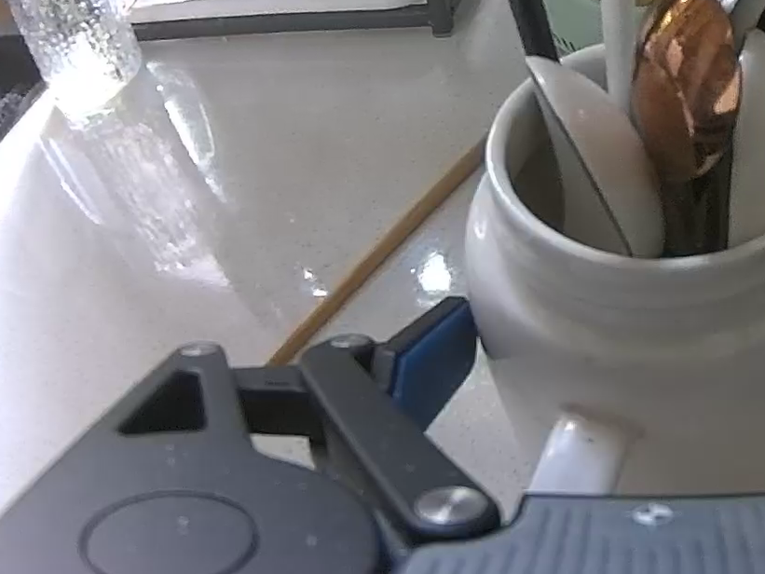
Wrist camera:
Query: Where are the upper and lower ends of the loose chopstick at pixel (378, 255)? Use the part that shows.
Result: (484, 147) and (275, 365)
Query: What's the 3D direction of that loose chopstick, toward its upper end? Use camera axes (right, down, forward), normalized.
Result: (0.66, -0.70, 0.29)
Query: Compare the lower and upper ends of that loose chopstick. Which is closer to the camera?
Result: The lower end.
